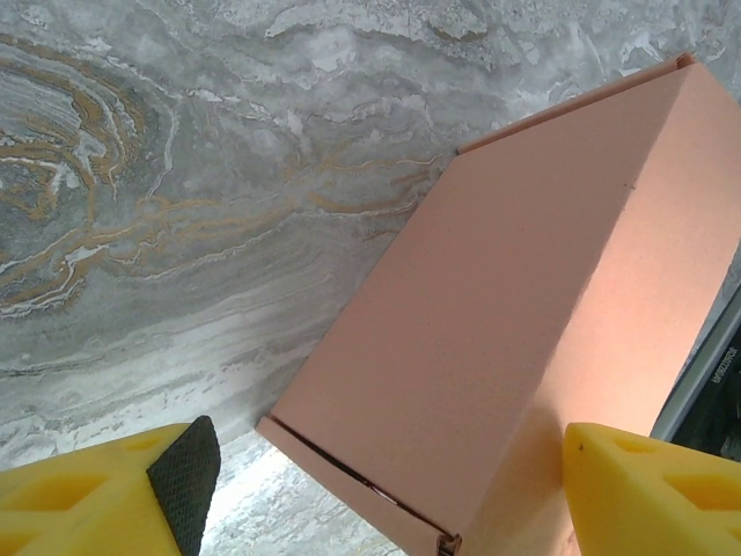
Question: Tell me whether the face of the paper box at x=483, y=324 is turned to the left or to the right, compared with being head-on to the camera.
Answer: To the left

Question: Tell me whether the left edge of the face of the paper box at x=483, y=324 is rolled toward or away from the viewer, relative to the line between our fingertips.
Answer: Away from the viewer

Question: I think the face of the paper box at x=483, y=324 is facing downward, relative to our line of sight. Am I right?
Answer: No

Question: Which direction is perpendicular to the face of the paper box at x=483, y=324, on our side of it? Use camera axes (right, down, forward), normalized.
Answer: (-0.67, -0.63, -0.39)

